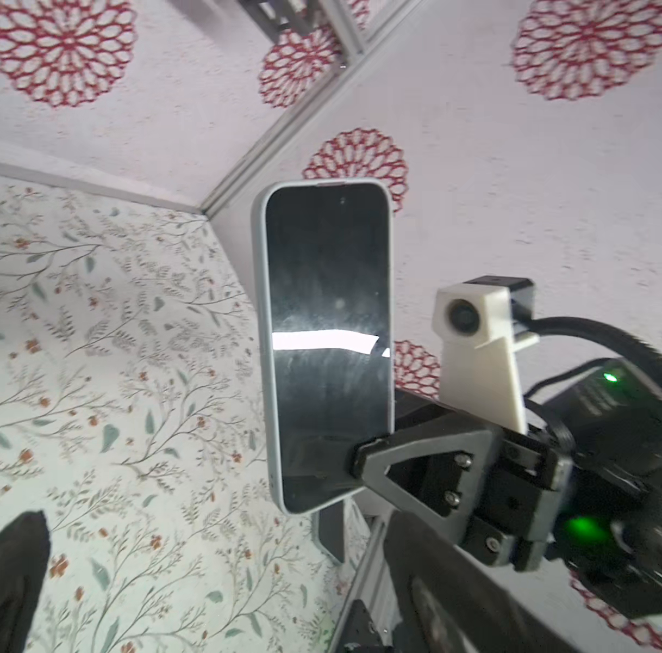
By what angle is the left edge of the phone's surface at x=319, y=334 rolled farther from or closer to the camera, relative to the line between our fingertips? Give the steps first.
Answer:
Normal (right, down, forward): [0.59, 0.17, -0.79]
Line between the fingertips: [0.95, 0.00, 0.31]
Result: 19 degrees closer
